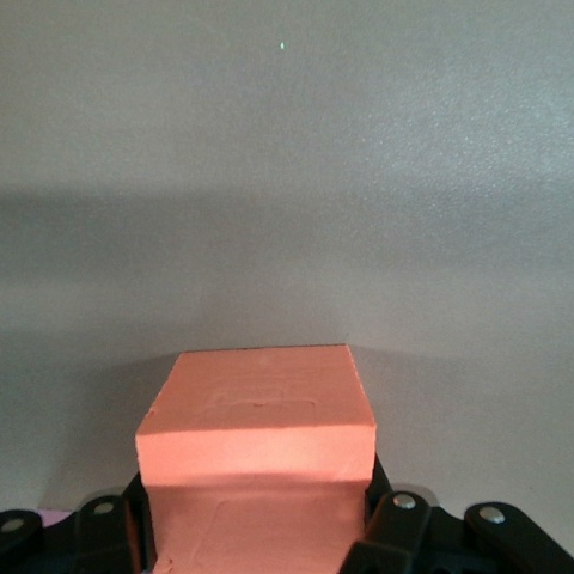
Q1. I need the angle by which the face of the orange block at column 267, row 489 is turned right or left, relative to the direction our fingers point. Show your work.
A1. Normal (right, down, forward): x=0.04, y=0.23, z=-0.97
Fingers: x=0.01, y=-0.11, z=0.99
Result: 3° right.

